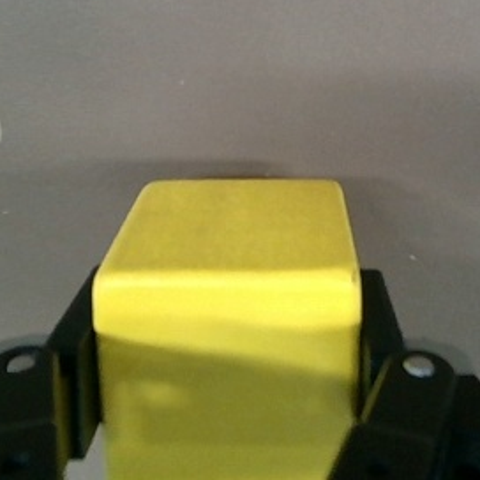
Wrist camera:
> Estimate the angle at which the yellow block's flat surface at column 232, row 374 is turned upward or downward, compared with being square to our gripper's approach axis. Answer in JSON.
{"direction": "down", "degrees": 2}
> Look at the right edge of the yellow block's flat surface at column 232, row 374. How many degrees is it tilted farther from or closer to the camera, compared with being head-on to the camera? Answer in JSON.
{"direction": "closer", "degrees": 4}
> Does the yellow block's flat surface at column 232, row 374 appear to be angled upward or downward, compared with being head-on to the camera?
Down
